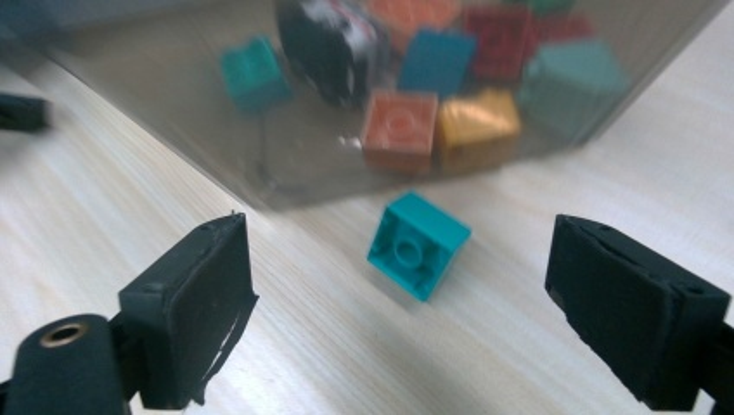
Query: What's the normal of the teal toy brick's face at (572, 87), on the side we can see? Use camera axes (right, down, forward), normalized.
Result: x=0.22, y=0.90, z=-0.38
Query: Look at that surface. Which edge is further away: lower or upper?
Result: the lower edge
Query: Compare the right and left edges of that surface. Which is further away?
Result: the right edge
